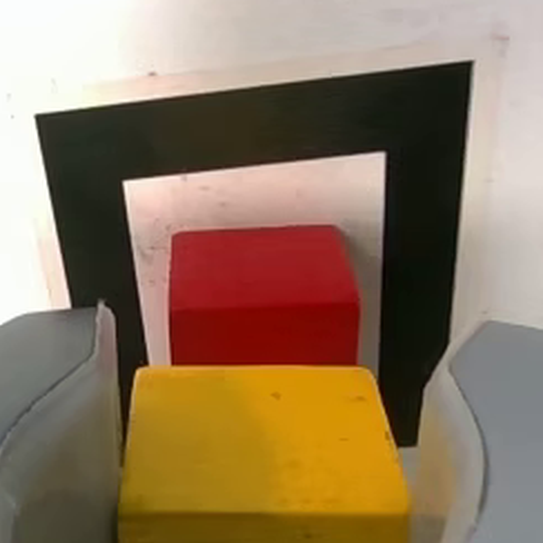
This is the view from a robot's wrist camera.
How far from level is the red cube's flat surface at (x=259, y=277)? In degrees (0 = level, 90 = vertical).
89 degrees

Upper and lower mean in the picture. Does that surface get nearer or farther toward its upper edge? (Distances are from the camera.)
farther

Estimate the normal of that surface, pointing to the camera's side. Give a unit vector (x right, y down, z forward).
(0.00, -0.88, -0.47)

